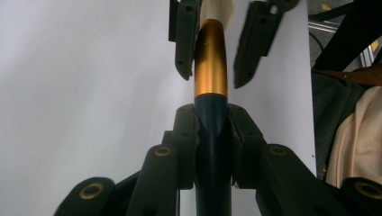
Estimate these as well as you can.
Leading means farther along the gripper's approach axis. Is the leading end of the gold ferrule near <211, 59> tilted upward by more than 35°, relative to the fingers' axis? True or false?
True.
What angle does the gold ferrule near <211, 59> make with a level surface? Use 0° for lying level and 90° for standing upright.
3°.
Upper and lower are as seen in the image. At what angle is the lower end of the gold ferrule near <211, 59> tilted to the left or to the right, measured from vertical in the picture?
0°.
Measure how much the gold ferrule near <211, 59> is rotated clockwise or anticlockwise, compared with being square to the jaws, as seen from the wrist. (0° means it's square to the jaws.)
Clockwise by 3°.
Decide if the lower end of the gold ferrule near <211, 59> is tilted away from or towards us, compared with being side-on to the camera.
Towards.
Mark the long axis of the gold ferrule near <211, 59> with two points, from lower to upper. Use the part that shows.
<210, 96> and <211, 19>
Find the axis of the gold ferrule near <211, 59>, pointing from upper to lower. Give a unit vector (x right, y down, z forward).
x=-0.04, y=0.94, z=-0.33
